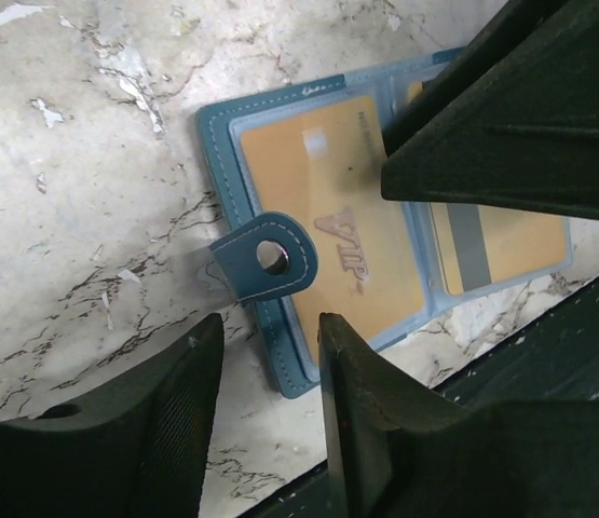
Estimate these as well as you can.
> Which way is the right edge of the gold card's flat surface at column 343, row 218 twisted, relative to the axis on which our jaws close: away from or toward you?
Away.
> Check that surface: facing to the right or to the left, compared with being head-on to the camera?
Right.
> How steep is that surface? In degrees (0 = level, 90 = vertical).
1°.
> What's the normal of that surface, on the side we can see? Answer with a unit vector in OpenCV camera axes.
[0.46, 0.10, -0.88]
